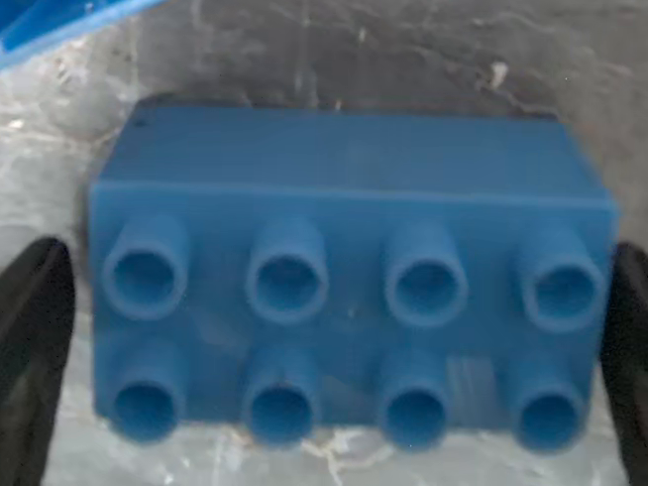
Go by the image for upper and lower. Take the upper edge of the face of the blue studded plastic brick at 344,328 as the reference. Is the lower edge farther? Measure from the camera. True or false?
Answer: True
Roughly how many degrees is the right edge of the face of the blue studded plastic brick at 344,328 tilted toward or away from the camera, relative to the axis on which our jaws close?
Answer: 1 degree away from the camera
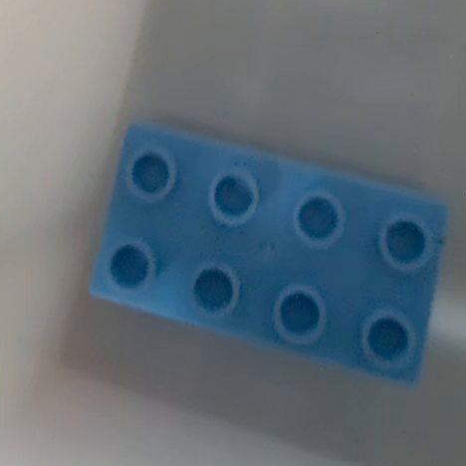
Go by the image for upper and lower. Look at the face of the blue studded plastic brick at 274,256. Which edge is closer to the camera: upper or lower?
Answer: The upper edge
